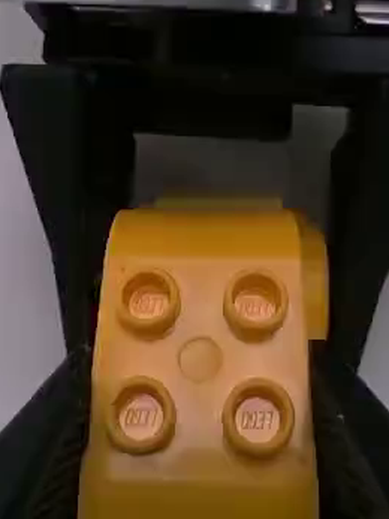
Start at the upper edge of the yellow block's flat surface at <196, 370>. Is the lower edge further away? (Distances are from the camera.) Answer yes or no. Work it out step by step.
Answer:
Normal (right, down, forward): [-0.06, -0.41, -0.91]
Result: No.
